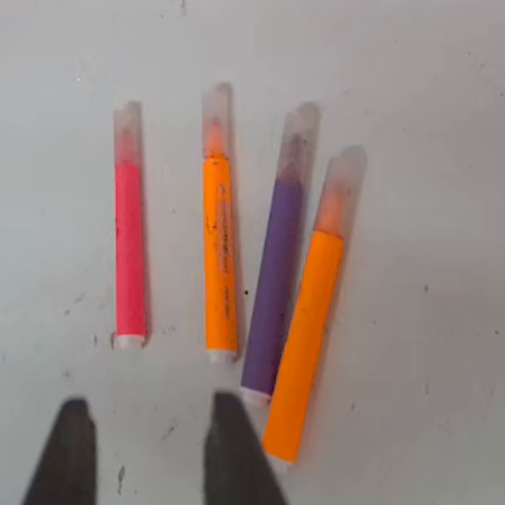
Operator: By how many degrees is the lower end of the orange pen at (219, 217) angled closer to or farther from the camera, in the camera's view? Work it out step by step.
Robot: Ends: lower (224, 361); upper (214, 84)
Axis, upper to lower (right, down, forward): [0.04, 0.94, -0.34]
Result: 23° closer to the camera
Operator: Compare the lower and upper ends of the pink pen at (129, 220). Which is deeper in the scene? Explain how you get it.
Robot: Ends: lower (132, 347); upper (126, 102)
Axis, upper to lower (right, down, forward): [0.10, 0.93, -0.35]
Result: the upper end
